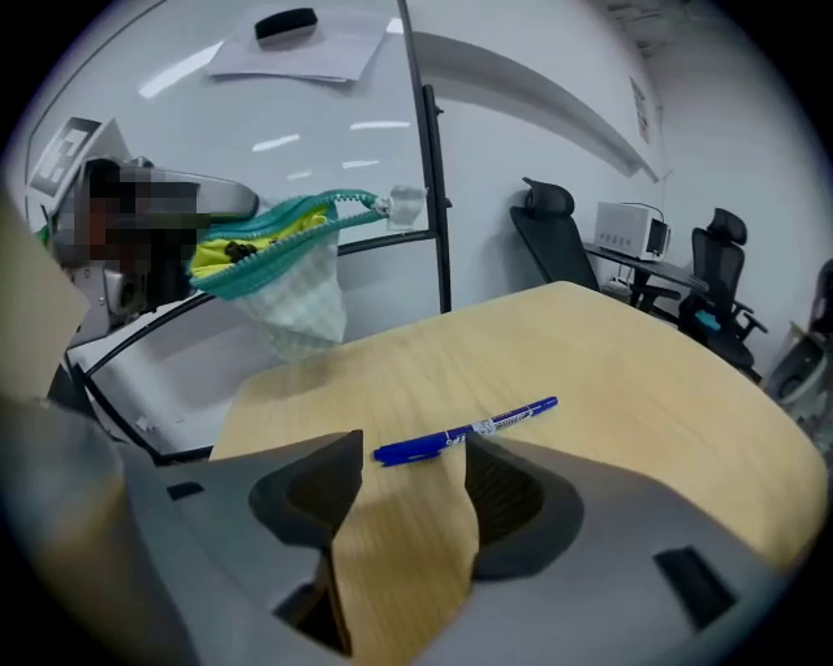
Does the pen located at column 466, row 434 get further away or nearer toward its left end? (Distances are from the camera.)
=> nearer
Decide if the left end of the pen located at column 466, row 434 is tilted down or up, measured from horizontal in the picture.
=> down
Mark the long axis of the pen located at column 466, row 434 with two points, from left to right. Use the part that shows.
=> column 374, row 458 and column 556, row 397
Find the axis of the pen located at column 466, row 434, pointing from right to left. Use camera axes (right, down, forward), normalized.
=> x=-0.97, y=0.23, z=-0.11
